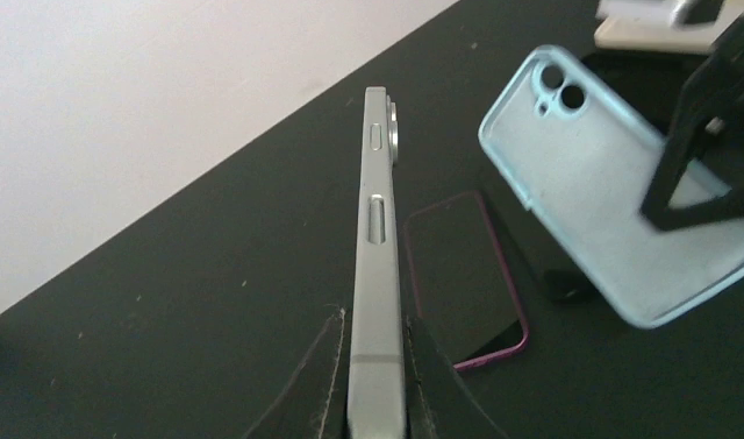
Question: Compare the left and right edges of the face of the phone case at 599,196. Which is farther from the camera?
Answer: the left edge

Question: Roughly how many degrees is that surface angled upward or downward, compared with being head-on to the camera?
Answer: 8° downward

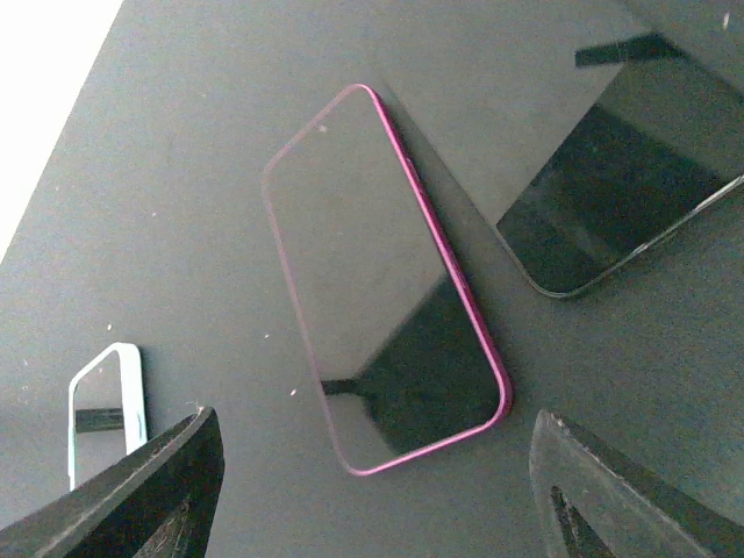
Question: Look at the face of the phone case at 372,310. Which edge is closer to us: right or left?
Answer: the right edge

